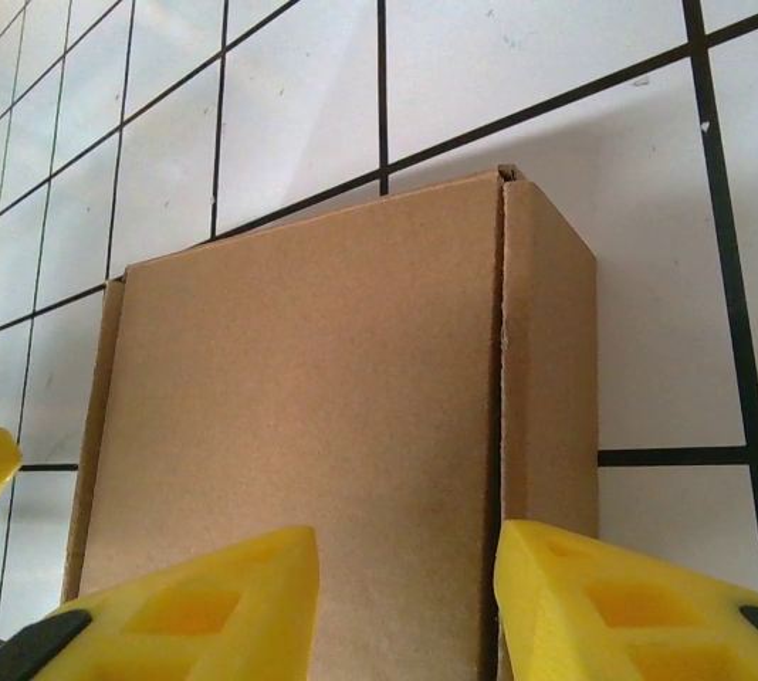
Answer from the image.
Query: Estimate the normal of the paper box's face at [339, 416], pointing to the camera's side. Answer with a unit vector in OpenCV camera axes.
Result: x=-0.59, y=-0.17, z=-0.79
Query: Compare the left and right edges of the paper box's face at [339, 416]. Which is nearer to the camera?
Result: Right.
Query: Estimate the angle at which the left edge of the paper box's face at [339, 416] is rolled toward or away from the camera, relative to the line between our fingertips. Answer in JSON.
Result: {"direction": "away", "degrees": 33}
